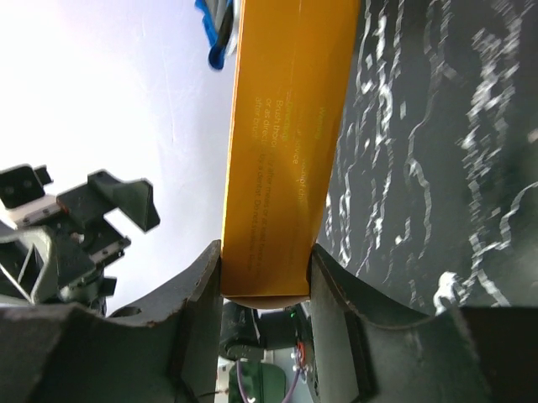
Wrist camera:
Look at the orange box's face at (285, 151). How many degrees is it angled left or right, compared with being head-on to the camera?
9° right
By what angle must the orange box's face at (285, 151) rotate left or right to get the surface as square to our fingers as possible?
Turn it 7° left
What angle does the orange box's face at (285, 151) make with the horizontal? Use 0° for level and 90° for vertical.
86°
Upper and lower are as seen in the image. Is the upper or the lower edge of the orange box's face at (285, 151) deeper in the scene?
The lower edge
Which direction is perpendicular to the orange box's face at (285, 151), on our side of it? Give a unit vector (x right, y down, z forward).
[0.10, 0.31, -0.94]
